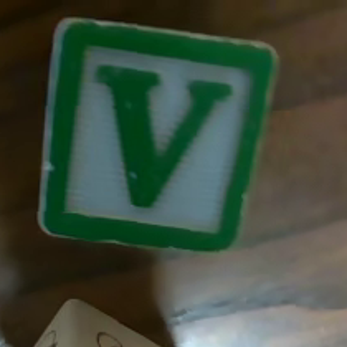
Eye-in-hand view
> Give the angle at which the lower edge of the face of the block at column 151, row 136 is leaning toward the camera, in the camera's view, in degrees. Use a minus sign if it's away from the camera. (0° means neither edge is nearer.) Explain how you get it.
Normal (right, down, forward): x=0.16, y=0.14, z=-0.98
Result: -4
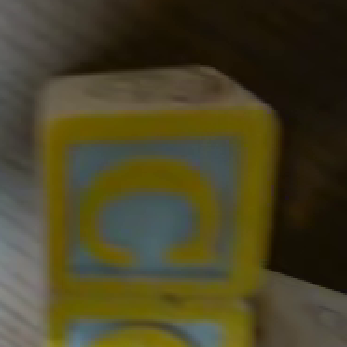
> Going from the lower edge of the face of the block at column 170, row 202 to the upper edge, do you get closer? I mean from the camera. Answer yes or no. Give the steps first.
Normal (right, down, forward): x=0.17, y=0.28, z=-0.94
Result: yes
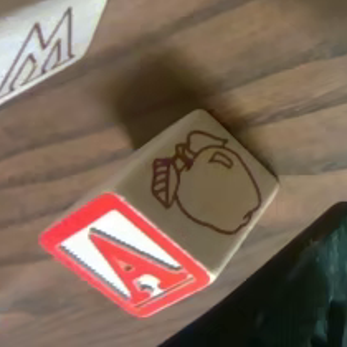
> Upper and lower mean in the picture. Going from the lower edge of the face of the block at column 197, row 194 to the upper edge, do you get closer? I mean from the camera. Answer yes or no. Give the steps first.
Normal (right, down, forward): x=0.47, y=-0.35, z=-0.81
Result: no
